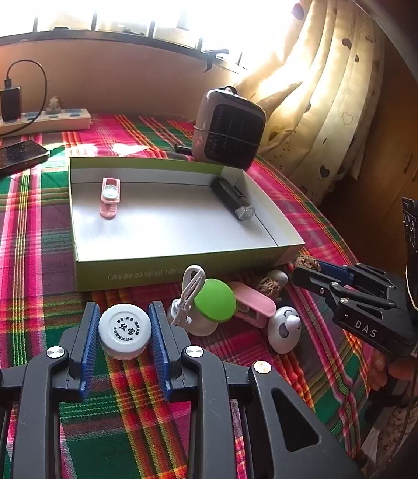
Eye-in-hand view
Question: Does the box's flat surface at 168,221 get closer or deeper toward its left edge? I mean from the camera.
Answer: Closer.

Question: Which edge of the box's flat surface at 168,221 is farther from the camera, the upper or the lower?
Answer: The upper edge.

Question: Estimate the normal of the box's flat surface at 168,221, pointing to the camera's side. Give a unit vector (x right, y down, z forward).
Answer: x=0.41, y=-0.67, z=-0.62

